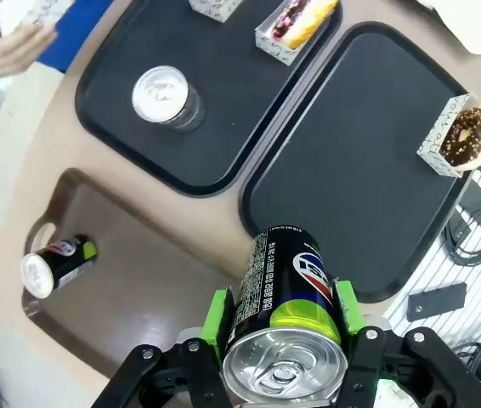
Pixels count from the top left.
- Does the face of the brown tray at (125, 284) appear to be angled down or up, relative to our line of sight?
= Down.
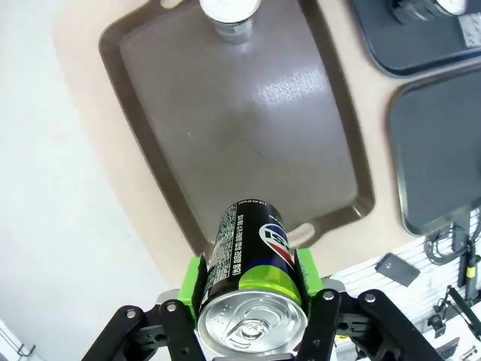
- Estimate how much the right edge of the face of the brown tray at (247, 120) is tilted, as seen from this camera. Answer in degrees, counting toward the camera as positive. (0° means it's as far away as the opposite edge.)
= 1
